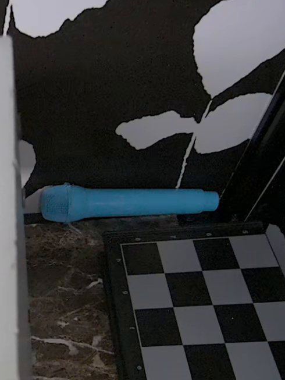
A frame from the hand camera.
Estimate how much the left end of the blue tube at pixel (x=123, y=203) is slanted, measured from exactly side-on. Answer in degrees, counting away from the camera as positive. -22
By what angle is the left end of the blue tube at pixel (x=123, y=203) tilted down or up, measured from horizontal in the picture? down by 1 degree
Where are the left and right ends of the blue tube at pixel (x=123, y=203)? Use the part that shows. (x=41, y=205) and (x=218, y=201)
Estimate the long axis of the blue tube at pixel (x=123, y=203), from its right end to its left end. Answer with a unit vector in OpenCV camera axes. (-0.92, -0.01, -0.40)
